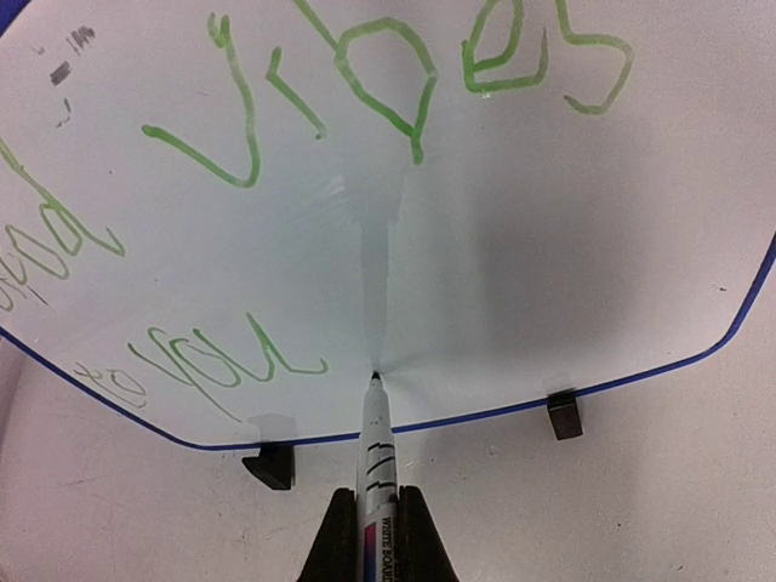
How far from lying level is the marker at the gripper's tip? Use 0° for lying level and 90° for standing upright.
43 degrees
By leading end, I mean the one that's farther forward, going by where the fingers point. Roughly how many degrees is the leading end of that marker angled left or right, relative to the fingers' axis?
left by 1 degree
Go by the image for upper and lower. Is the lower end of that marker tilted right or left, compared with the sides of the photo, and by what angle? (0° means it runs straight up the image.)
right by 1 degree
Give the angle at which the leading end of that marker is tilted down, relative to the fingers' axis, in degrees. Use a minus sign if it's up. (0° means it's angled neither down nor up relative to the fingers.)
9
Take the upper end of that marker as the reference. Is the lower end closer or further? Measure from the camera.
closer
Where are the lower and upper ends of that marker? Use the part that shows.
378,581 and 376,372
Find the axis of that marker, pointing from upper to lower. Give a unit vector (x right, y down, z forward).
x=0.03, y=0.30, z=-0.95
